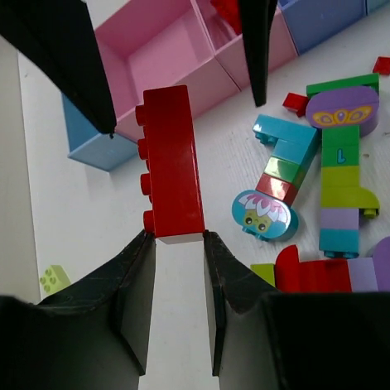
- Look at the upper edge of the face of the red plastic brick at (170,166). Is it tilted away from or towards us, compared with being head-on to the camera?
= Away.
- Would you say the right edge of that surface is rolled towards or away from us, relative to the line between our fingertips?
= Towards.
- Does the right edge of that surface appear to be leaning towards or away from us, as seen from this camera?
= Towards.
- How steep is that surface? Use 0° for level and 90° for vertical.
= 21°.
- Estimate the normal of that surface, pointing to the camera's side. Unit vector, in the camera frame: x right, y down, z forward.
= [-0.14, -0.24, -0.96]
